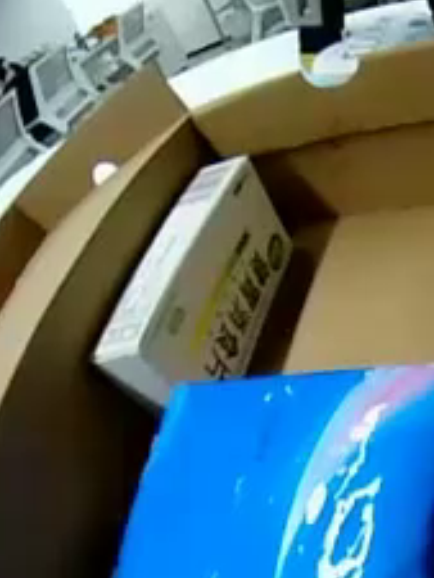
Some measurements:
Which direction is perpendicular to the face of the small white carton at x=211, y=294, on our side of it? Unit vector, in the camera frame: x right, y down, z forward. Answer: x=0.78, y=-0.16, z=-0.60
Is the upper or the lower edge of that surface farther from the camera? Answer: the upper edge
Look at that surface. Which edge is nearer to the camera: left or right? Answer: the left edge
